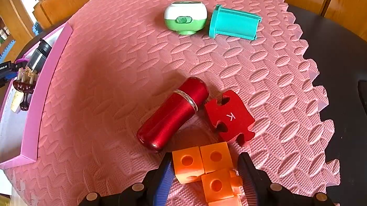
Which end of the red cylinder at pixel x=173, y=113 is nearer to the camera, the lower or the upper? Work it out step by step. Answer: Ends: lower x=143, y=145; upper x=204, y=82
Axis, upper to lower (right, down, forward): x=-0.68, y=0.67, z=-0.30
Result: lower
